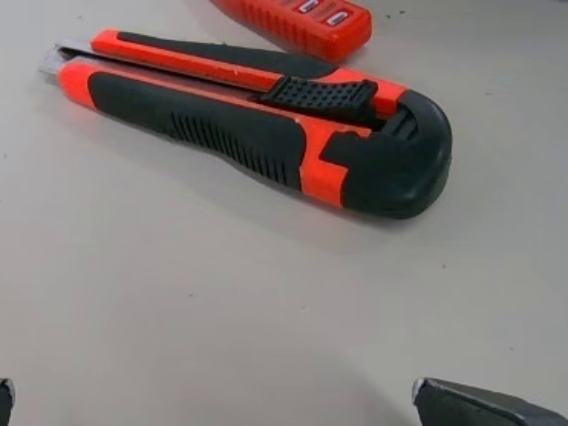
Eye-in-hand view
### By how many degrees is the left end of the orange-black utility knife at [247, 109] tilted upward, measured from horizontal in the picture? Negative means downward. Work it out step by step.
Ends: left [44, 50]; right [449, 170]
Result: 16

